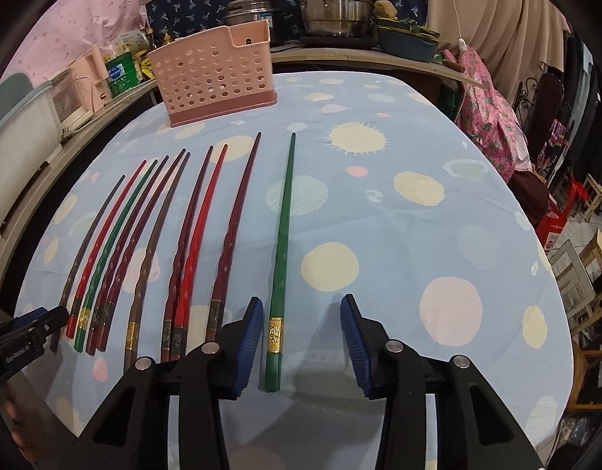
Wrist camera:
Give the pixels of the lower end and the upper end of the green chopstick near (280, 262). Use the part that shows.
(272, 392) and (294, 132)
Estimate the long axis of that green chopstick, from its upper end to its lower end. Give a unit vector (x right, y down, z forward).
x=-0.03, y=0.78, z=-0.62
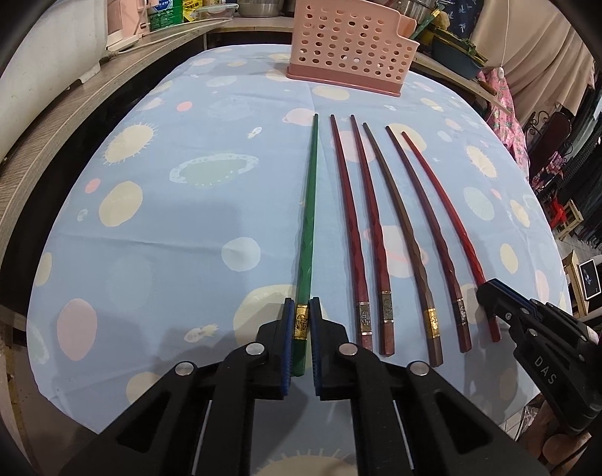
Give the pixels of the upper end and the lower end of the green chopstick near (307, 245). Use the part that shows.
(315, 113) and (297, 376)
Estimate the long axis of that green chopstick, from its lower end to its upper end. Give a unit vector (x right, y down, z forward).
x=0.08, y=-0.86, z=0.50
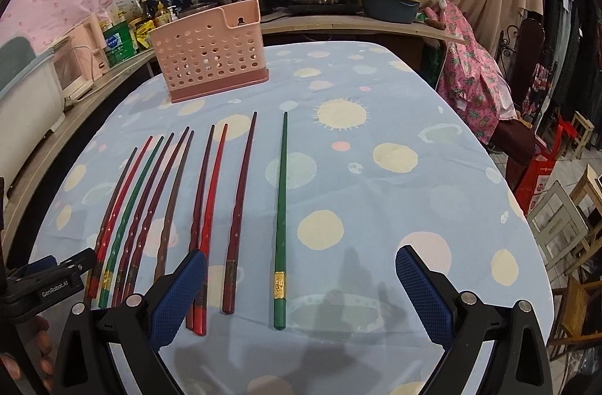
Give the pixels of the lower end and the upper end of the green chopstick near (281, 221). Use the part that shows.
(280, 329) and (285, 111)
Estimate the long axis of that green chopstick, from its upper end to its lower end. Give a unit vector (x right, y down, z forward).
x=0.03, y=0.78, z=-0.63
